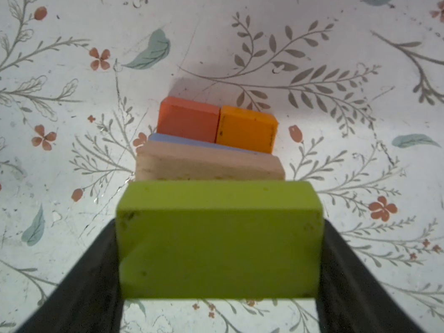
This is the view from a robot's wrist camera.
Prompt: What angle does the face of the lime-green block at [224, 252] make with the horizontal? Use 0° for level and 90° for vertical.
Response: 4°

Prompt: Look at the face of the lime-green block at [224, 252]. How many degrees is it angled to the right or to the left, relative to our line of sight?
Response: 2° right

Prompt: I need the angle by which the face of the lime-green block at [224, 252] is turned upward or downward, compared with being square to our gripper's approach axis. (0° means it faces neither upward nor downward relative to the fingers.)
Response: 18° up

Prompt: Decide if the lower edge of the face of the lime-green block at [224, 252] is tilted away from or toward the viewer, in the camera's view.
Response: away

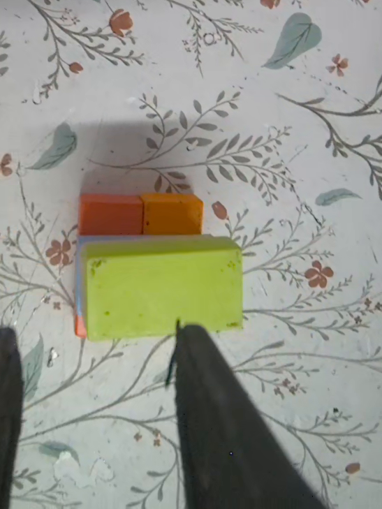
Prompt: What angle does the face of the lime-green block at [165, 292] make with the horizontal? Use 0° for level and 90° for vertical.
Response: 1°

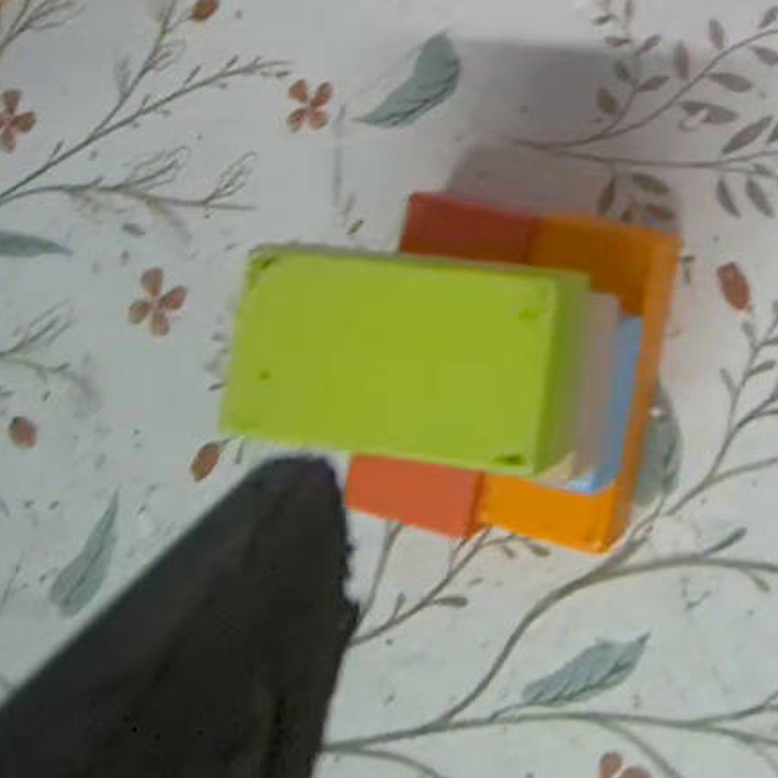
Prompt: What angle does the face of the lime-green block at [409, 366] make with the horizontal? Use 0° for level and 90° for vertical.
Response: 2°

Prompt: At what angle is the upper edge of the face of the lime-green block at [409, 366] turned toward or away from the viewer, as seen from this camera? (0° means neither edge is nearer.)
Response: 7° toward

